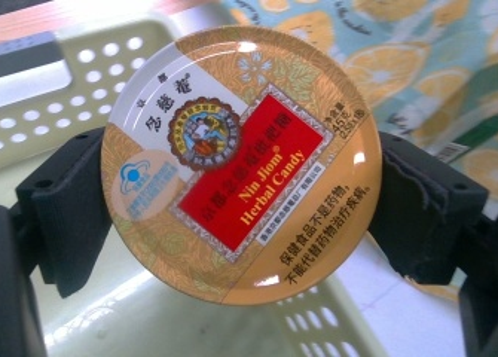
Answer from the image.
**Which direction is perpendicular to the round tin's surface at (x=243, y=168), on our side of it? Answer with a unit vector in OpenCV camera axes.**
[0.13, -0.02, -0.99]

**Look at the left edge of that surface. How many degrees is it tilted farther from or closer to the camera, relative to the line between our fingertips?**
1° closer to the camera

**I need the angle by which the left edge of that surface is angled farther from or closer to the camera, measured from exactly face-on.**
6° closer to the camera

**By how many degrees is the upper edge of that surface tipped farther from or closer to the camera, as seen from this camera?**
3° farther from the camera

